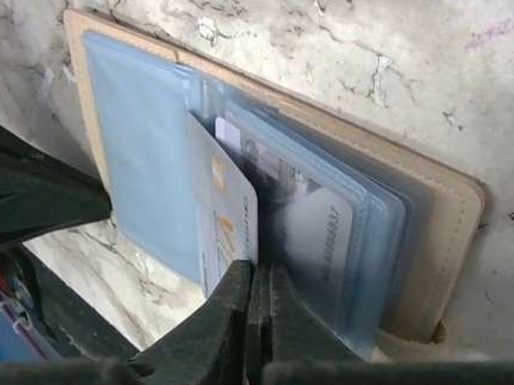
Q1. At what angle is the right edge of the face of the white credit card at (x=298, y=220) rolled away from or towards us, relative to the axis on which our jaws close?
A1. 47° towards

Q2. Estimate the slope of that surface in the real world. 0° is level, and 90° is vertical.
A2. 8°

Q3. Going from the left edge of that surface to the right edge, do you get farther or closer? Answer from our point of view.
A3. closer

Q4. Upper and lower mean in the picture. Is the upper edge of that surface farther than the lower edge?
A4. no

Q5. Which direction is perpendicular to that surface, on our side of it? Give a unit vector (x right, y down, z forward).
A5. (-0.75, 0.27, -0.60)

